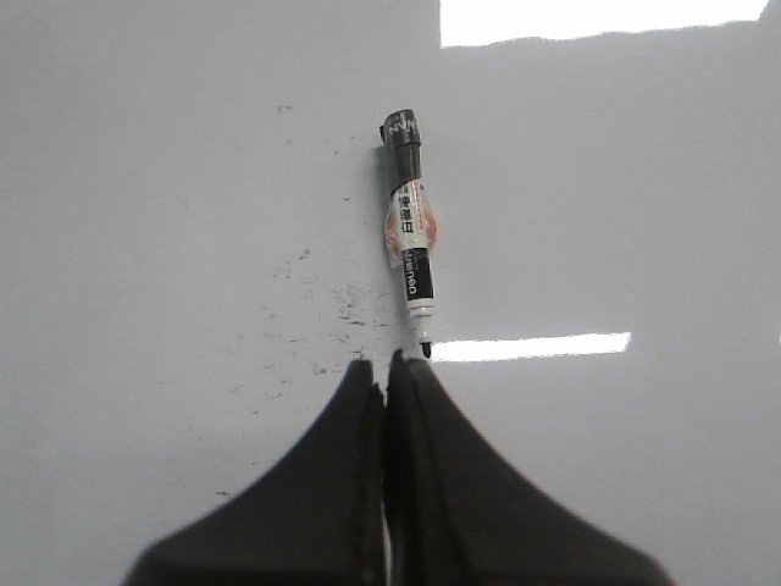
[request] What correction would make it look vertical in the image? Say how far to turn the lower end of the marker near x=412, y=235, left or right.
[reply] Turn it left by 6°
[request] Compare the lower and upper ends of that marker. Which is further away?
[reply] The upper end
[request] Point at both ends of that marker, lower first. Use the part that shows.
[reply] x=424, y=357 and x=399, y=110
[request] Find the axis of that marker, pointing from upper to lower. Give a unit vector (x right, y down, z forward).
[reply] (0.09, 0.99, -0.14)
